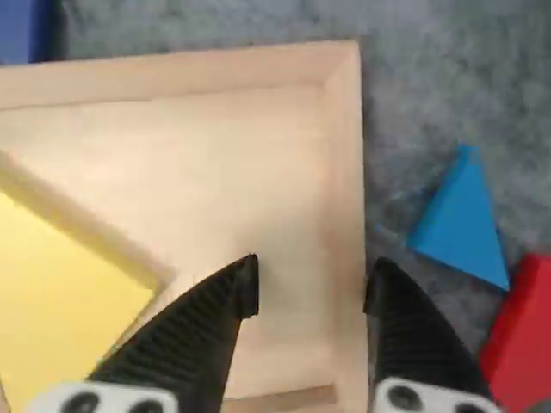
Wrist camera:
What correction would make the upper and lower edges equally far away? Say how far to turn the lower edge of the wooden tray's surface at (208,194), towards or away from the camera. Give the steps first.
Normal (right, down, forward): x=0.03, y=0.25, z=-0.97
Result: turn it towards the camera by 13°

